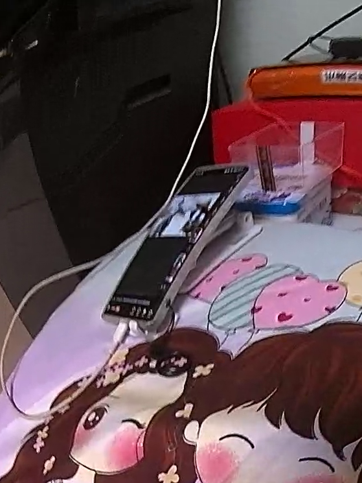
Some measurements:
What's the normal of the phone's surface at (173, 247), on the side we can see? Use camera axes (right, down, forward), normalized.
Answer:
x=-0.54, y=-0.62, z=-0.57
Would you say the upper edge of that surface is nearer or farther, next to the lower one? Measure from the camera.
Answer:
Farther
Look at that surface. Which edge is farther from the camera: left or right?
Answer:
The left edge
